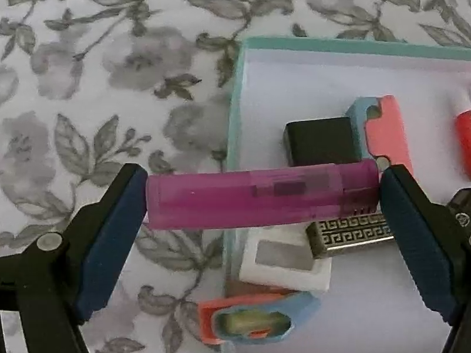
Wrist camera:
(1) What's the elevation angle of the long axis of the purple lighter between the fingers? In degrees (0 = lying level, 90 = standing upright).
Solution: 3°.
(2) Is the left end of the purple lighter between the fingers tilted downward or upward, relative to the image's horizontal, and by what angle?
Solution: 6° down.
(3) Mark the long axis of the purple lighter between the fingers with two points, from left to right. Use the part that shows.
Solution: [146, 206] and [380, 182]
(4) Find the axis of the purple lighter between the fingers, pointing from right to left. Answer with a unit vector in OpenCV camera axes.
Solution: x=-0.99, y=0.09, z=0.07
